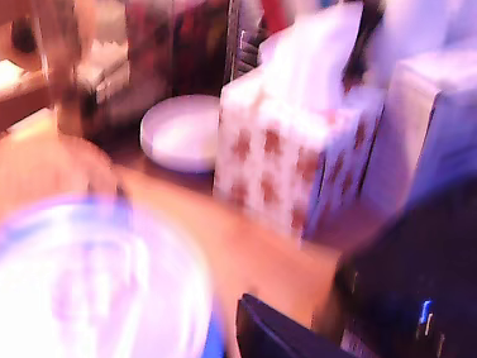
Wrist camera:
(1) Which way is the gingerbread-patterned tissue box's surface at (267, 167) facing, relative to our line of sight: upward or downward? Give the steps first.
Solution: Normal (right, down, forward): x=-0.63, y=0.46, z=-0.62
Result: Downward
